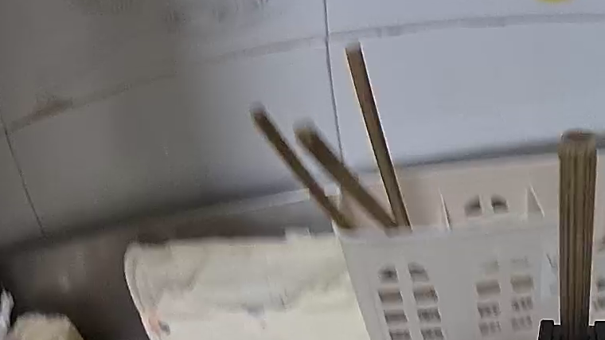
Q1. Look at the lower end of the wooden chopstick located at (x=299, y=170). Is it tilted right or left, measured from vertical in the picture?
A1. Right.

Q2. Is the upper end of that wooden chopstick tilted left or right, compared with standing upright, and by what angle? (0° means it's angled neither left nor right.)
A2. 21 degrees left.

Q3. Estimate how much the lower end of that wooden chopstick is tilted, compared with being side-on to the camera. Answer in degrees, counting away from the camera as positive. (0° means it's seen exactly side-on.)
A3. 38

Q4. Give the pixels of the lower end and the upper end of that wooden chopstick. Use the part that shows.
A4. (x=349, y=231) and (x=252, y=108)

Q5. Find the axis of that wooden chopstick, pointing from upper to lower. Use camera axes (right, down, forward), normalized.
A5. [0.51, 0.61, 0.61]

